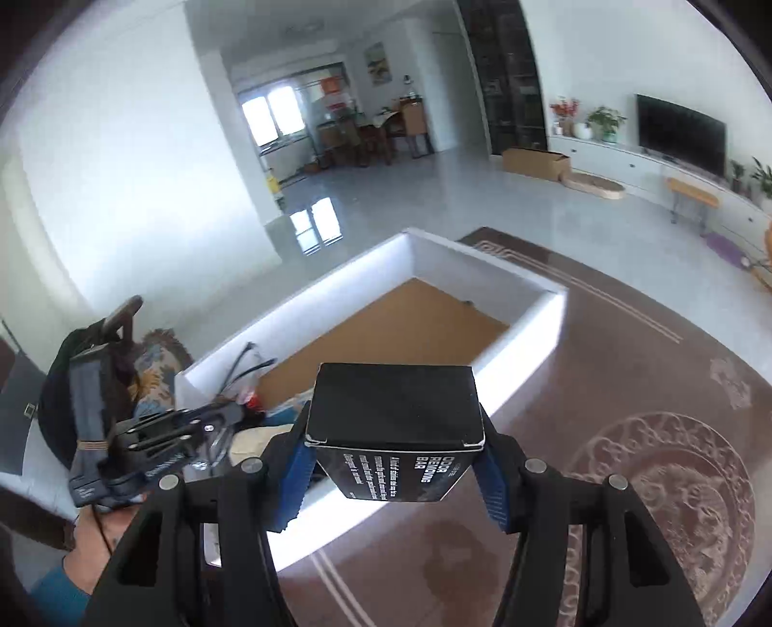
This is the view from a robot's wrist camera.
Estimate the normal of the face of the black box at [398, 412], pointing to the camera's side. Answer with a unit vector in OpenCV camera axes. [-0.02, -0.77, -0.63]
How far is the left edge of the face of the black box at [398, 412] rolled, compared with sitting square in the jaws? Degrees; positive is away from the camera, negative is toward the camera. 1
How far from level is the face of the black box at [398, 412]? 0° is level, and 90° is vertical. 14 deg.
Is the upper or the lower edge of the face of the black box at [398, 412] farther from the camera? Upper.
